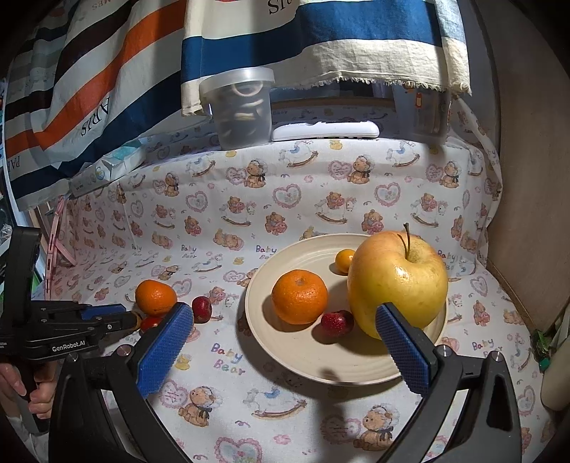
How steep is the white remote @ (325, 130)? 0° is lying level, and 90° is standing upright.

1°

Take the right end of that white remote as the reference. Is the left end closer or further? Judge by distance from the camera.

Further

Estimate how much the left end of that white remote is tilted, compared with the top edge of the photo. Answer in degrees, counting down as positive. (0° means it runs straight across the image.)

1

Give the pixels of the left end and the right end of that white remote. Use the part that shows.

(271, 133) and (379, 131)

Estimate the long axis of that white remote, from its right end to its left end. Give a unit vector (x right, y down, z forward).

(-0.95, -0.07, 0.31)

